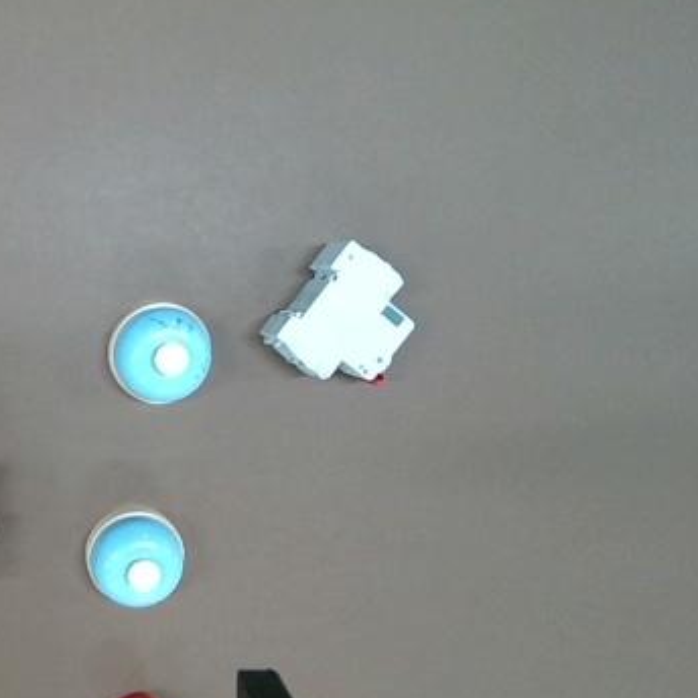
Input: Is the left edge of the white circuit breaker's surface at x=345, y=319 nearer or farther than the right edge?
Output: Nearer
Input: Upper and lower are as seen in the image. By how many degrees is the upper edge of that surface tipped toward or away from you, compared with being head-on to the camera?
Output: 4° toward me
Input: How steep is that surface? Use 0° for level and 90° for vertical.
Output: 1°
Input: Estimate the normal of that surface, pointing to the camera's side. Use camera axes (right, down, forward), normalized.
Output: (0.39, 0.10, -0.91)
